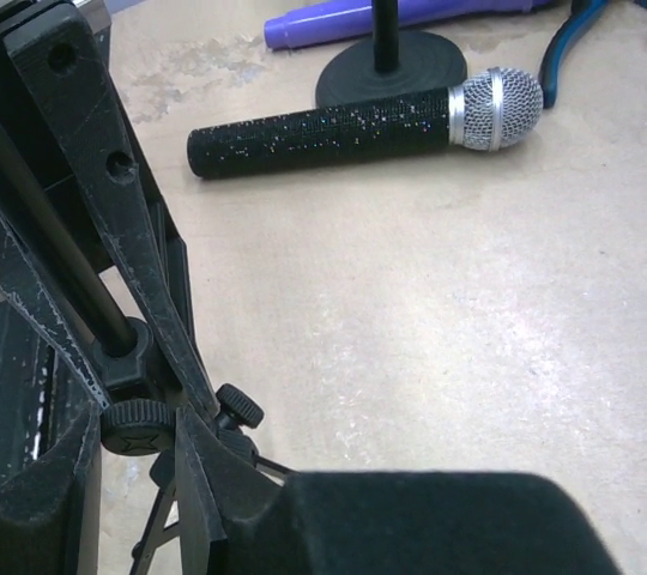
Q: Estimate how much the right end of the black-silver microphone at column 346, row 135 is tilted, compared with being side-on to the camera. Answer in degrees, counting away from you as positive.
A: -7
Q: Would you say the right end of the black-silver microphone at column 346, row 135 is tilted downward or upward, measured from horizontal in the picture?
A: Upward.
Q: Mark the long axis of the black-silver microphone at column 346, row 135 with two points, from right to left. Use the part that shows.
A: column 543, row 102 and column 188, row 161
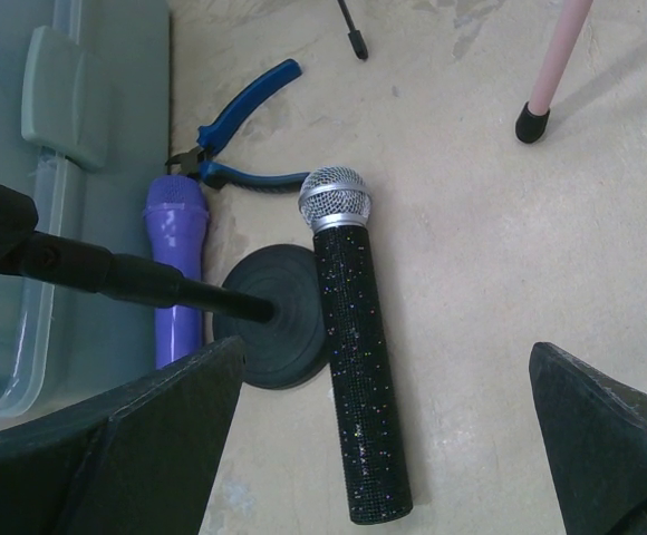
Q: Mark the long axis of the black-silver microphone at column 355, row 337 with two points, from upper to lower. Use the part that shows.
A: column 331, row 167 and column 381, row 522
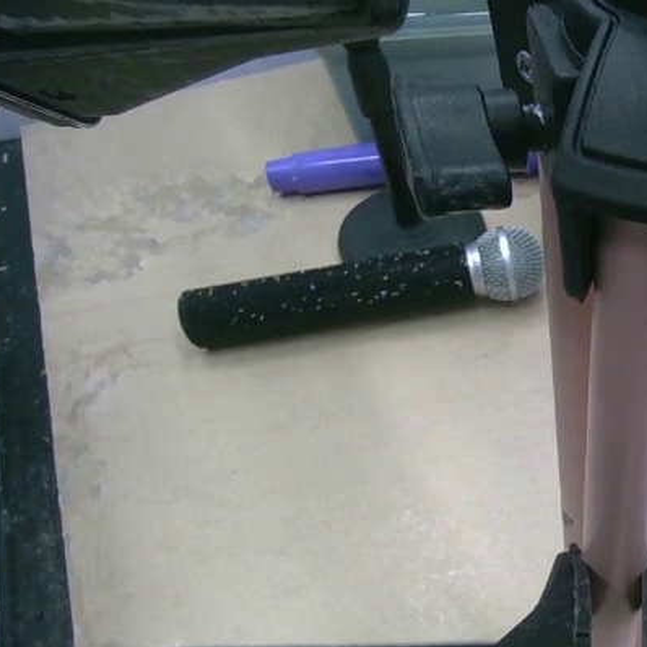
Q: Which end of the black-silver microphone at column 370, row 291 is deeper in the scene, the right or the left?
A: The left end.
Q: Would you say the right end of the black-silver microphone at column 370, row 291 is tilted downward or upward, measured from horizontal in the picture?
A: Upward.
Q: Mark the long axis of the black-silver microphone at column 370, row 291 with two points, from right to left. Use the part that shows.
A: column 536, row 262 and column 181, row 326
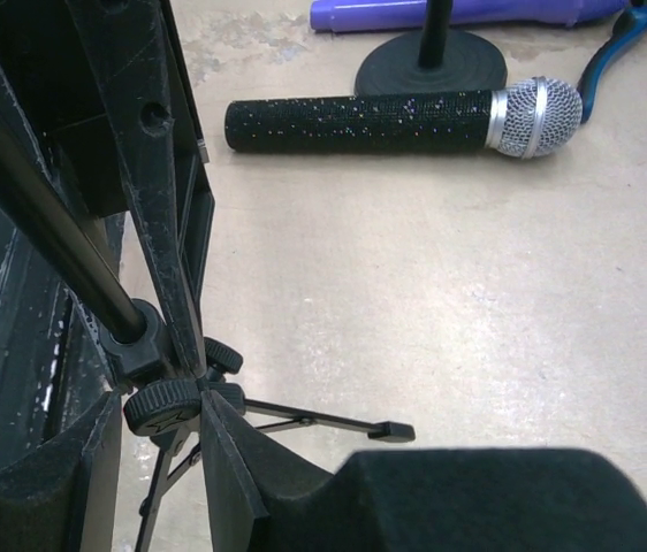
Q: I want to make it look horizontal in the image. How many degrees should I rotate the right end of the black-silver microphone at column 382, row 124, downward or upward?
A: Turn it downward by 2 degrees.
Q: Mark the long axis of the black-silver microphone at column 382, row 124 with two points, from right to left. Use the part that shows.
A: column 580, row 118 and column 226, row 129
